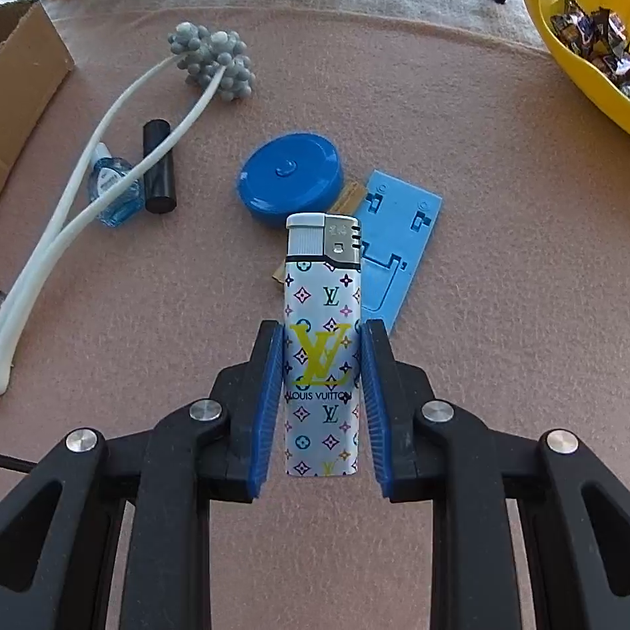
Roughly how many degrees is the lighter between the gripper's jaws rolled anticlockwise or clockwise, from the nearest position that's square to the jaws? 0 degrees
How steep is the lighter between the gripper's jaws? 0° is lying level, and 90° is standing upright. 12 degrees
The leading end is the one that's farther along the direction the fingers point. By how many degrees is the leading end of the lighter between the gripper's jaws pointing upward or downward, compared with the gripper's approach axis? 62 degrees upward
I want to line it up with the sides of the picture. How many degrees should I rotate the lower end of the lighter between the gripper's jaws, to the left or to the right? 0 degrees
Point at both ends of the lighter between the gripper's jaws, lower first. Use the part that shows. <322, 477> and <323, 212>
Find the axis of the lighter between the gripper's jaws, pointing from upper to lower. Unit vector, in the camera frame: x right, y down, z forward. x=-0.01, y=1.00, z=-0.02
